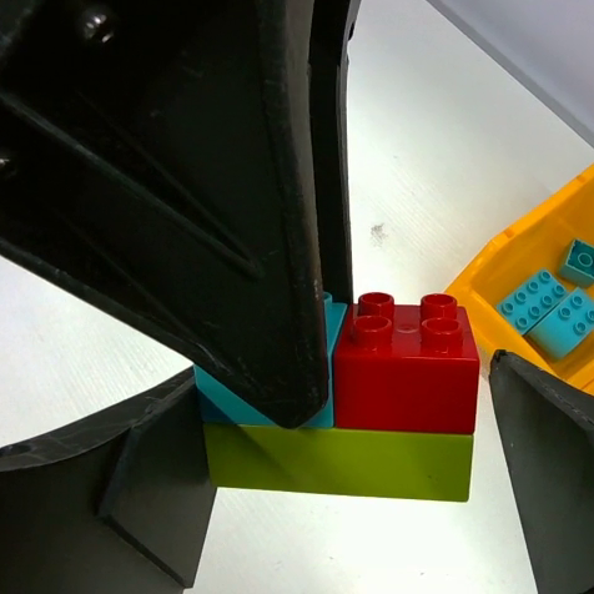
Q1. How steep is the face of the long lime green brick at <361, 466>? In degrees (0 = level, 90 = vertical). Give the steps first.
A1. Normal (right, down, forward): (-0.21, 0.32, -0.93)
Up: (-0.01, -0.41, -0.91)
Result: 44°.

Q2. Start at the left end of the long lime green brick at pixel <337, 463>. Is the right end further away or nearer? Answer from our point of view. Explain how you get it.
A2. Ends: right <472, 468>; left <199, 458>
Axis, left to right (right, down, forward): (0.97, 0.00, -0.23)
Result: Nearer.

